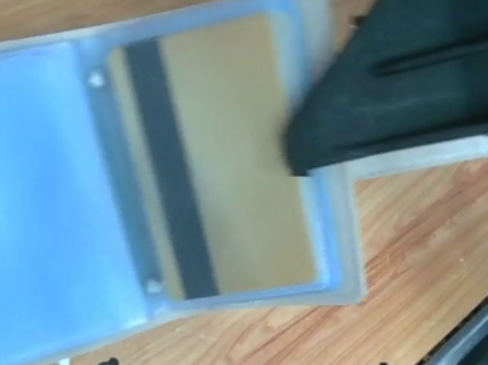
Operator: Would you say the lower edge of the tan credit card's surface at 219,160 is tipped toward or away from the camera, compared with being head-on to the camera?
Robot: Away
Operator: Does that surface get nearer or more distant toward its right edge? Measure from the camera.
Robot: Nearer
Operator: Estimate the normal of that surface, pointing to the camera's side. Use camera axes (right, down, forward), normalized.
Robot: (-0.26, 0.16, -0.95)
